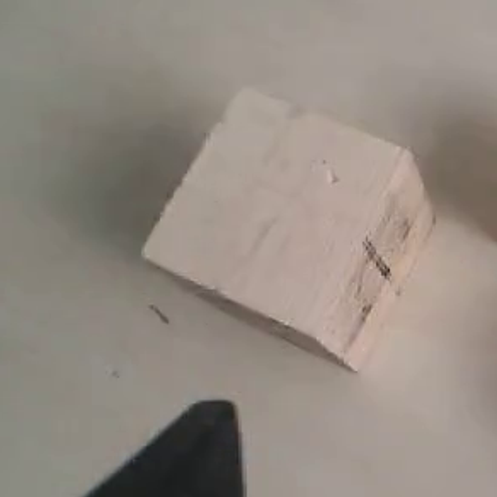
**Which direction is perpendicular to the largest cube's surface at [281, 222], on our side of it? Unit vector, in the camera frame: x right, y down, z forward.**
(-0.29, -0.39, -0.87)

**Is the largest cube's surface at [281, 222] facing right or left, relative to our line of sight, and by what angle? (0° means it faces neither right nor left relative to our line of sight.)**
16° left

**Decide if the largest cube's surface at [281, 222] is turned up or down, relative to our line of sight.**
Up

